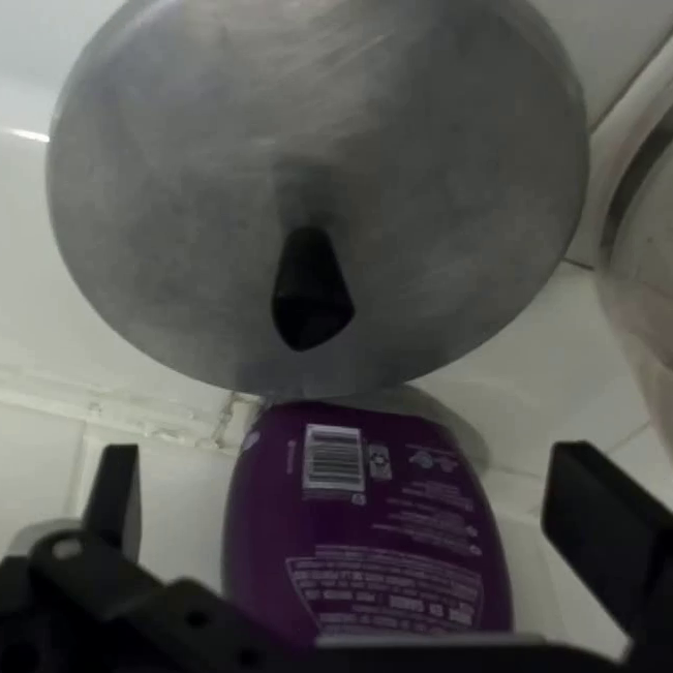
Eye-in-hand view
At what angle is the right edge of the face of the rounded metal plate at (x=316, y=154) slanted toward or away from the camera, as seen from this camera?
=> away by 2°
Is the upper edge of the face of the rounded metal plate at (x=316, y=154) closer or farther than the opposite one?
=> closer
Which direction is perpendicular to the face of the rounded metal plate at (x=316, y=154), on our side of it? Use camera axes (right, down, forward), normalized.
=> x=0.04, y=0.71, z=-0.70
